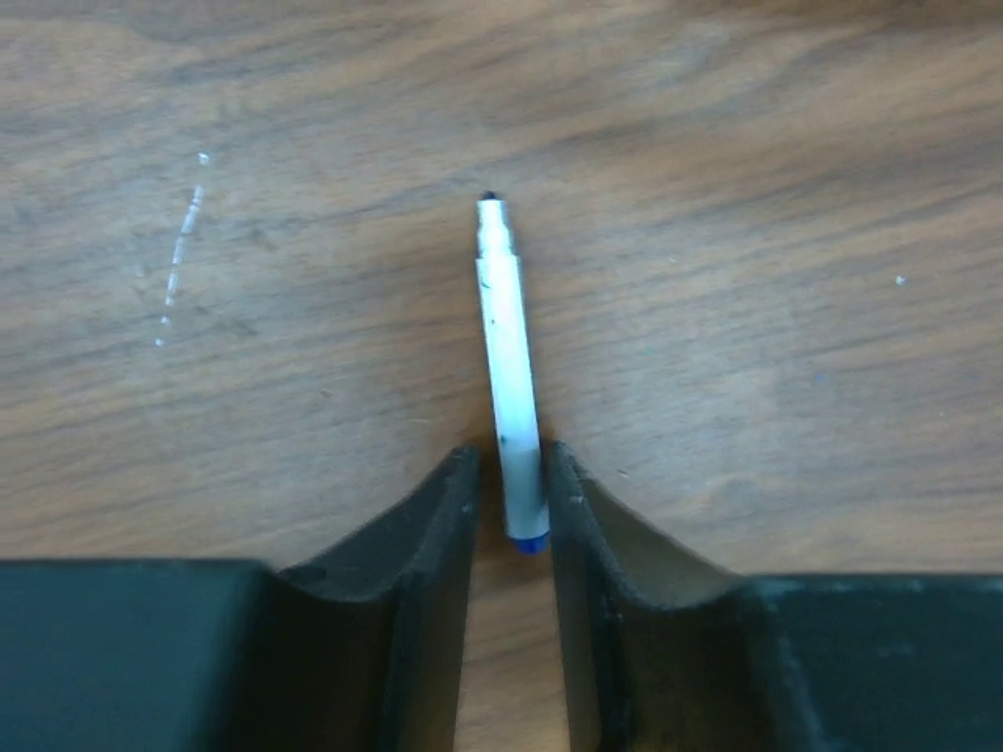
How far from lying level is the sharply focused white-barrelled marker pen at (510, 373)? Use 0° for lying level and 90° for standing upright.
2°
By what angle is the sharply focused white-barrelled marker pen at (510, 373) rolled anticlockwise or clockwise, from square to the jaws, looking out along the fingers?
anticlockwise by 9°
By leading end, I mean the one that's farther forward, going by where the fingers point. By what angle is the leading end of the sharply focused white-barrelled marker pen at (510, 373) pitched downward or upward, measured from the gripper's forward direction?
up by 50°
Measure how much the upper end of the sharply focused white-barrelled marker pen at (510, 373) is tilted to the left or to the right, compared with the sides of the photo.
left by 7°
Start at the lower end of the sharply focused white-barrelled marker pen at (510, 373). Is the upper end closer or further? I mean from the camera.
closer
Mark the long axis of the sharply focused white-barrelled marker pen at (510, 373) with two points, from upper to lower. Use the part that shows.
(489, 191) and (532, 552)
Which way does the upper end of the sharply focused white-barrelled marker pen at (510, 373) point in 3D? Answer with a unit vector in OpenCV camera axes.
(-0.12, -0.98, -0.16)
